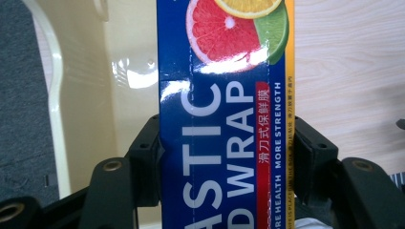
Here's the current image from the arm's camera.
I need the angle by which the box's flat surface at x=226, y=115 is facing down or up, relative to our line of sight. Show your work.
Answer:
Normal (right, down, forward): x=0.03, y=0.01, z=-1.00
Result: 1° down
